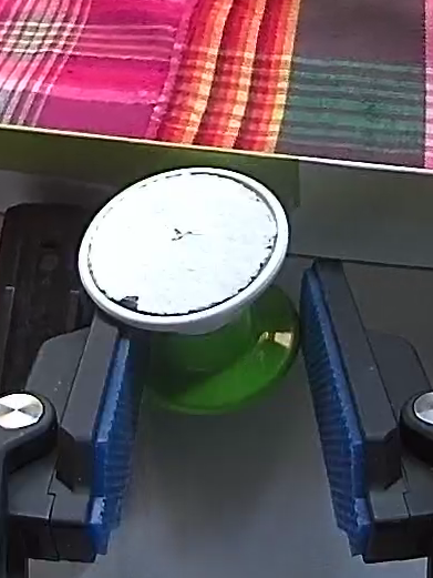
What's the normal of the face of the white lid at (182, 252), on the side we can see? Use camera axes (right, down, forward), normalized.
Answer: x=-0.16, y=-0.57, z=-0.80
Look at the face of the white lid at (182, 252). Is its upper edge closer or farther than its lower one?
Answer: farther
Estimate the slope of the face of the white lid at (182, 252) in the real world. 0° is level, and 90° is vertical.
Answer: 10°
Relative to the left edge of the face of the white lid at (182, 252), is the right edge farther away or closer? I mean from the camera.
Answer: closer
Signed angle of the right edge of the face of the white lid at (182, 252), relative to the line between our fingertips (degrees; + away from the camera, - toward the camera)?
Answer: -9
